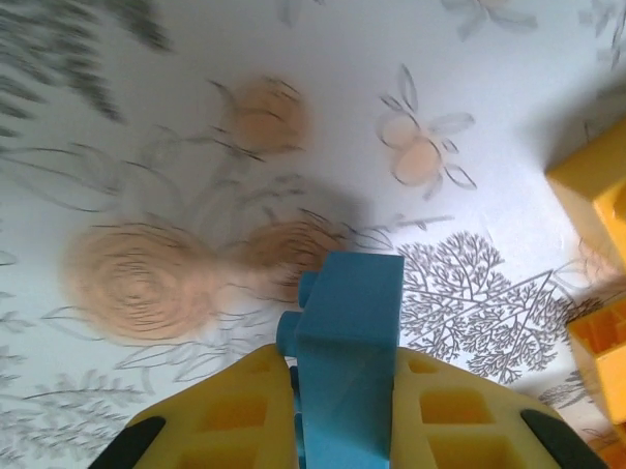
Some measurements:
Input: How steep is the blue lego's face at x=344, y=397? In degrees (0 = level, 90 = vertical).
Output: 12°
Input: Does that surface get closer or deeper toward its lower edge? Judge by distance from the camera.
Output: deeper
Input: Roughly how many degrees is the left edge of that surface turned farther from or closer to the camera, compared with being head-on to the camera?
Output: 6° farther
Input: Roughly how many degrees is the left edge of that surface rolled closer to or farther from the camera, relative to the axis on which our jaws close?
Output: 5° farther
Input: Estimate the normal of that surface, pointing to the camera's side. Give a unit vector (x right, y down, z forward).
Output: [-0.13, 0.42, -0.90]
